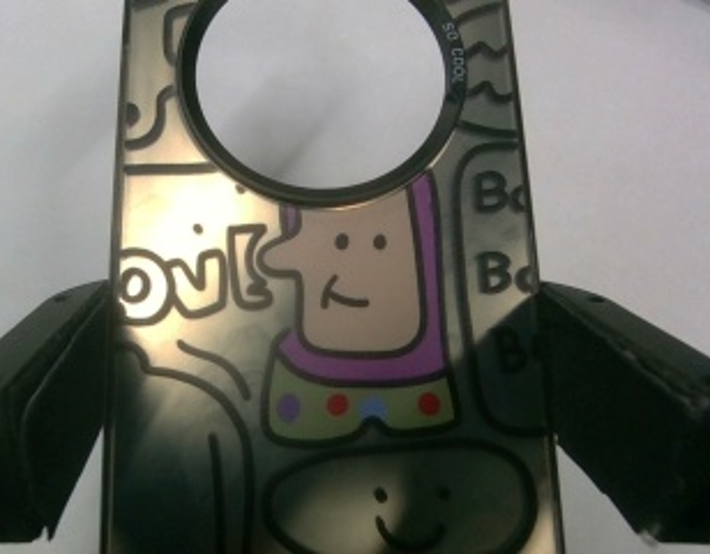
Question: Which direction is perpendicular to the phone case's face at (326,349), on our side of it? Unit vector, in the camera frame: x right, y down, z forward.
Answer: x=0.15, y=-0.16, z=-0.98

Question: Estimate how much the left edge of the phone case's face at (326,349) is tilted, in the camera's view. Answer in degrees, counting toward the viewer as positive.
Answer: 5

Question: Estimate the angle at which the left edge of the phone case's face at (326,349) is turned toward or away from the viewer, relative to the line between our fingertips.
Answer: away from the viewer by 1°

